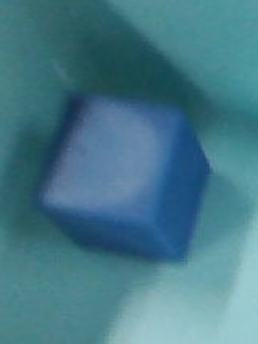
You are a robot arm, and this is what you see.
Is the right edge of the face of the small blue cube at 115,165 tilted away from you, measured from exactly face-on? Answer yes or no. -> no
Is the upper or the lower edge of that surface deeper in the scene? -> the upper edge
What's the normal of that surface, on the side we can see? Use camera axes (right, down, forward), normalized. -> x=-0.26, y=-0.39, z=-0.88
